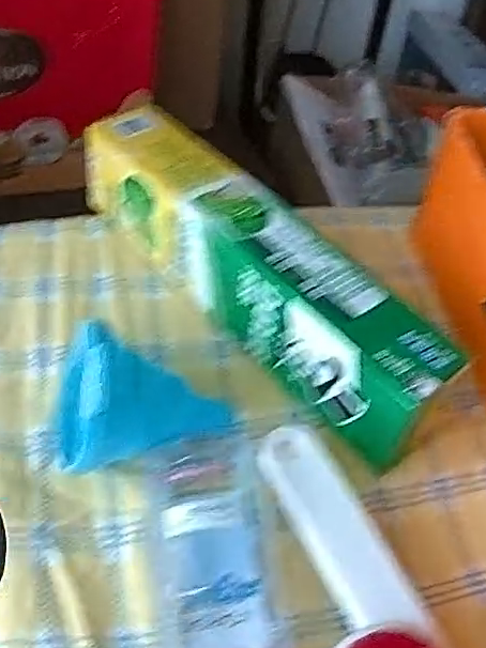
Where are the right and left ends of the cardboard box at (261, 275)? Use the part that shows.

(428, 427) and (94, 124)

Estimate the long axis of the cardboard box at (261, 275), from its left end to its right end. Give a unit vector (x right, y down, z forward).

(0.64, 0.63, -0.45)

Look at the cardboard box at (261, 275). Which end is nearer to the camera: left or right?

Right

